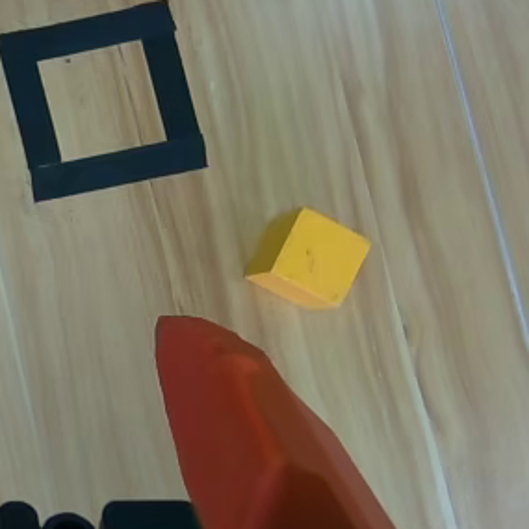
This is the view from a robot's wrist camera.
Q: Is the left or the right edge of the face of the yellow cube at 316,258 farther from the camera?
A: right
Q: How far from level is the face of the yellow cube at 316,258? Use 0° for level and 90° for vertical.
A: 1 deg
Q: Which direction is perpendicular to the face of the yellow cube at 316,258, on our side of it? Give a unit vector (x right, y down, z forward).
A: x=0.38, y=-0.11, z=-0.92
